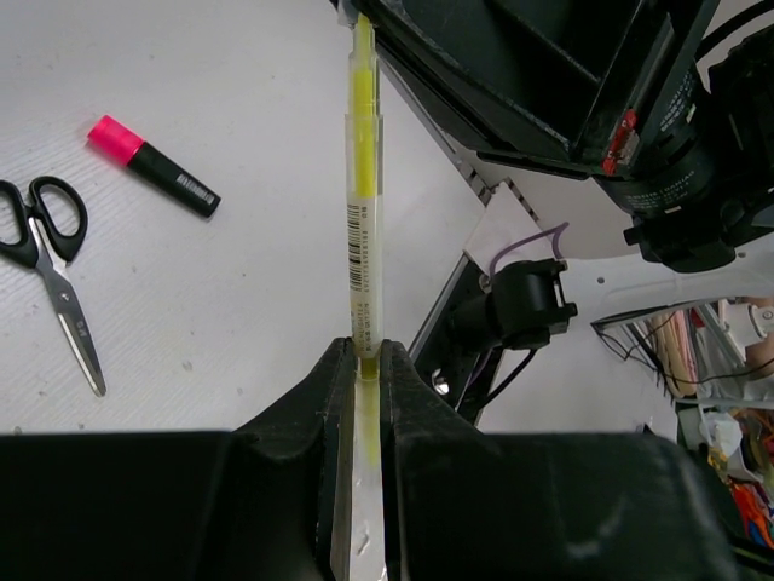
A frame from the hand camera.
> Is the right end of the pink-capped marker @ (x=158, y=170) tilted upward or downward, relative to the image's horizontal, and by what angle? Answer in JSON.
{"direction": "down", "degrees": 35}
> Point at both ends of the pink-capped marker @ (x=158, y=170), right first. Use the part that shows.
(x=214, y=209) and (x=93, y=126)
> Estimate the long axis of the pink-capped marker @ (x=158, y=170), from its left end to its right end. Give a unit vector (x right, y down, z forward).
x=0.71, y=0.52, z=0.48
